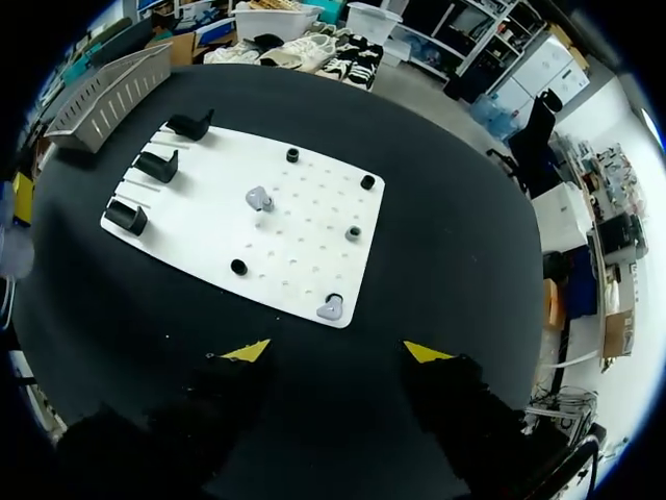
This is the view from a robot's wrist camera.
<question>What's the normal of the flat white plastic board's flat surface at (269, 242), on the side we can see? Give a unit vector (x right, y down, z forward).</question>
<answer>x=0.21, y=-0.28, z=-0.94</answer>
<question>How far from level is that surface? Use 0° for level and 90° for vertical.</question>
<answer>1°</answer>
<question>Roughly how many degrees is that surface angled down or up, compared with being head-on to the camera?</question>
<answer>18° up</answer>
